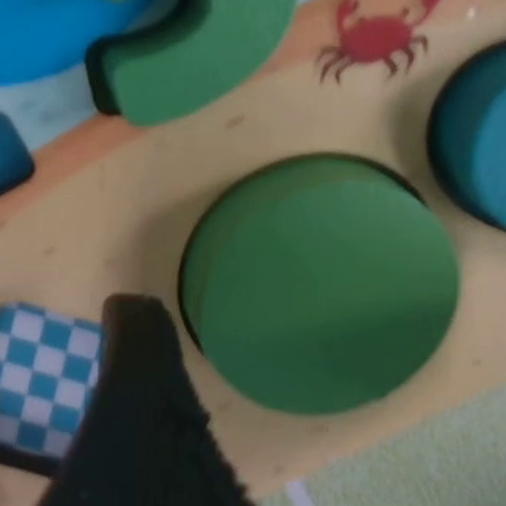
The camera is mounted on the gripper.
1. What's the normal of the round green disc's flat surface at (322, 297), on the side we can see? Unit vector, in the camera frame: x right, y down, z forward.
x=0.24, y=0.40, z=-0.89
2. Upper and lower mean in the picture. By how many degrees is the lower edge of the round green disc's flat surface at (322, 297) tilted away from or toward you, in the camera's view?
away by 27 degrees
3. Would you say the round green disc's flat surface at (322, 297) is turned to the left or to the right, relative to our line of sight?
right
